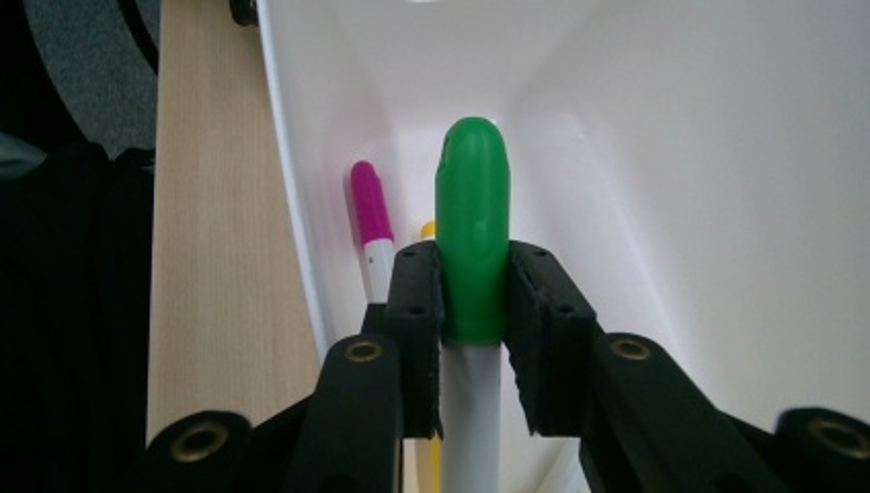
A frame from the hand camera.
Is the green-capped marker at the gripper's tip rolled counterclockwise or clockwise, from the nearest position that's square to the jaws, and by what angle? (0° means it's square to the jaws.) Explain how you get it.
Ends: upper (x=481, y=118); lower (x=470, y=343)
Axis, lower to upper (right, down, forward): [0.05, -1.00, -0.01]
Fingers: [-0.01, -0.31, 0.95]
Result: Clockwise by 3°.
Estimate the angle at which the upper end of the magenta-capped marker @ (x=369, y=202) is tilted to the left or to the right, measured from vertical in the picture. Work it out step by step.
Ends: upper (x=360, y=161); lower (x=377, y=242)
Result: To the left by 12°.
